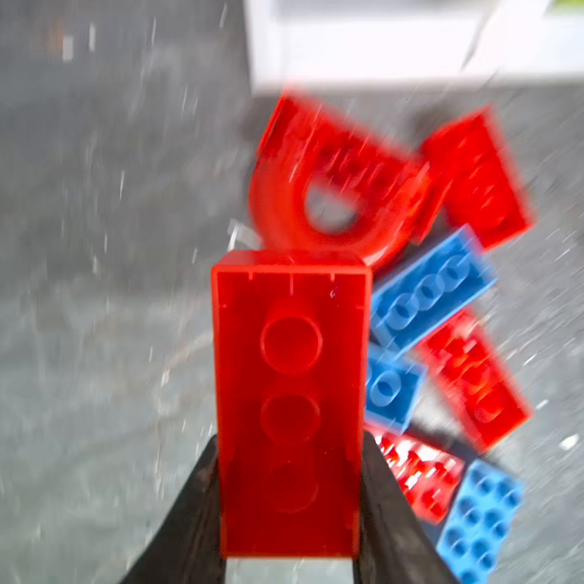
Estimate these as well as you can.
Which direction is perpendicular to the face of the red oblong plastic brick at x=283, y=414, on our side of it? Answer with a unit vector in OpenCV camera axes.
x=-0.02, y=0.19, z=-0.98
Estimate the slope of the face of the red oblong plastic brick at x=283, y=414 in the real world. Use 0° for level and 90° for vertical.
7°.
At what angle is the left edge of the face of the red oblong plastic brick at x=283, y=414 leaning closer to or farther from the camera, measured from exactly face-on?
Farther from the camera by 3°.
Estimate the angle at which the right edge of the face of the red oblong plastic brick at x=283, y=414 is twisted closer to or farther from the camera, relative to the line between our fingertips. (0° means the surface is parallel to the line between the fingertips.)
Closer to the camera by 2°.
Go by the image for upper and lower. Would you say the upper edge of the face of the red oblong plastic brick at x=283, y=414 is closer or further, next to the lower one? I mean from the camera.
Closer.
